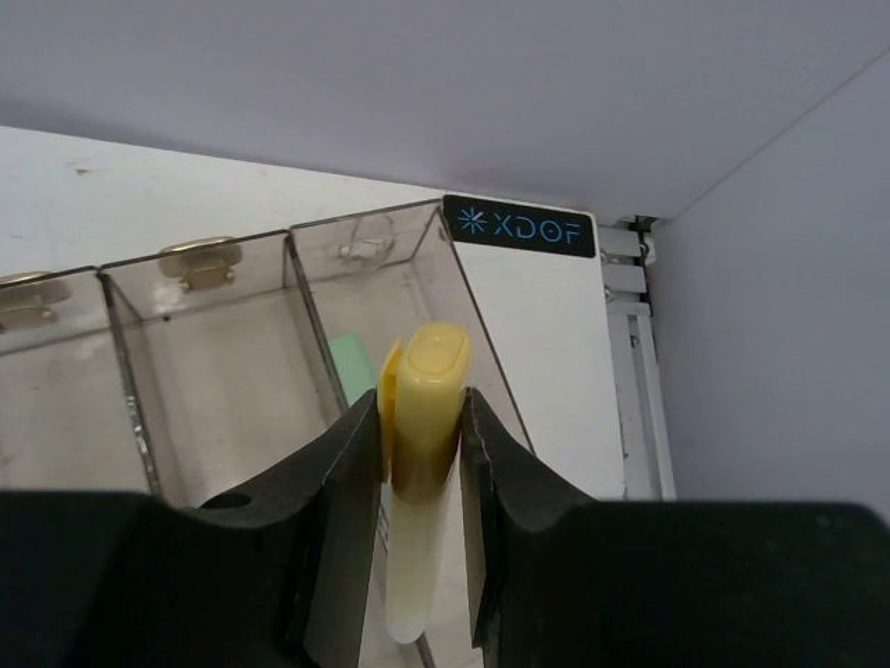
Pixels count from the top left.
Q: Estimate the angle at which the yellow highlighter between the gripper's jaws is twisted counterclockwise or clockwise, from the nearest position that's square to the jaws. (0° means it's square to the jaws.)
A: 4 deg clockwise
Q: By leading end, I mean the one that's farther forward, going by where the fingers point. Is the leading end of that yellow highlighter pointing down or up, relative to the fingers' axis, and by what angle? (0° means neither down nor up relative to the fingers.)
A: 74 deg up
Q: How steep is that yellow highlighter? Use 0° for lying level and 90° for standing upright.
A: 53 deg
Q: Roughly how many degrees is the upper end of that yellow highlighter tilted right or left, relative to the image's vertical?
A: 3 deg right
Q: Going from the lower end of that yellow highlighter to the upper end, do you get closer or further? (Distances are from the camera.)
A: Closer
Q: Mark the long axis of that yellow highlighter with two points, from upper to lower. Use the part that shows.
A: 427,321 and 409,642
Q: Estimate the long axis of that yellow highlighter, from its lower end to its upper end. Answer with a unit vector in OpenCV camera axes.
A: x=0.07, y=-0.83, z=-0.56
